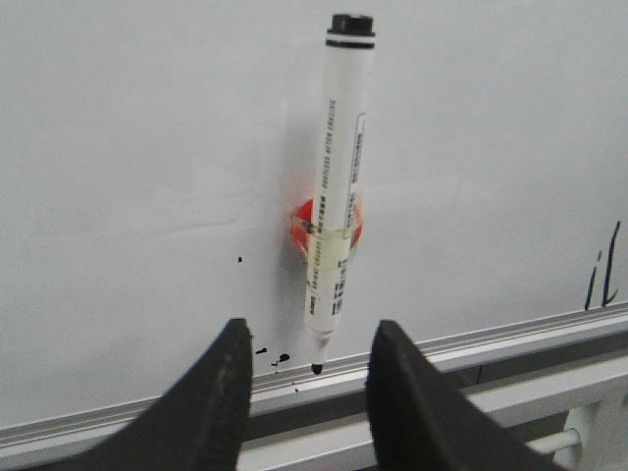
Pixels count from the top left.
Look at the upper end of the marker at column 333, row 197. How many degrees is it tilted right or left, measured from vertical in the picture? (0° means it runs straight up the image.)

6° right

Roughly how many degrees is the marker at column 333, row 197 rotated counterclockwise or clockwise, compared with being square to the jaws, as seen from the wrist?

2° clockwise

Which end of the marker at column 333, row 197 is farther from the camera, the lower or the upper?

Lower

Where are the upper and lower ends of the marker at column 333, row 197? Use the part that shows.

column 352, row 15 and column 315, row 374

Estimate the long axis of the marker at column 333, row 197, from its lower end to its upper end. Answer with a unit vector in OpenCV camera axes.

x=0.08, y=-0.89, z=-0.44

